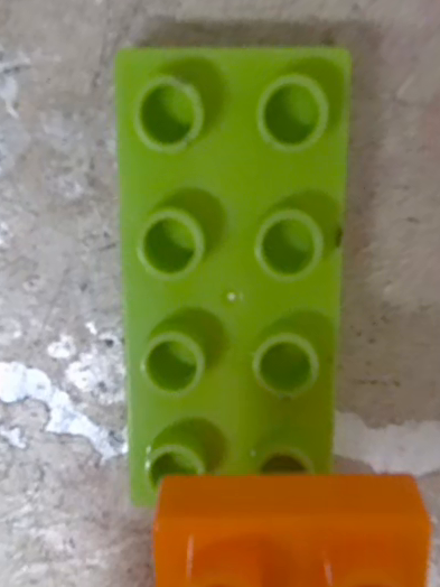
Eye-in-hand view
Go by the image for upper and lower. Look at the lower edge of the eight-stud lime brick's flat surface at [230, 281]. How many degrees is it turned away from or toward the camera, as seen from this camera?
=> Away from the camera by 12 degrees.
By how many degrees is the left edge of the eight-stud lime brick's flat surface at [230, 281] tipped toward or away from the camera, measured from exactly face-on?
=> 0 degrees.
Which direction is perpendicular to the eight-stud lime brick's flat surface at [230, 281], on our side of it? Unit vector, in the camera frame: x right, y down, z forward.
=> (-0.01, 0.22, -0.98)
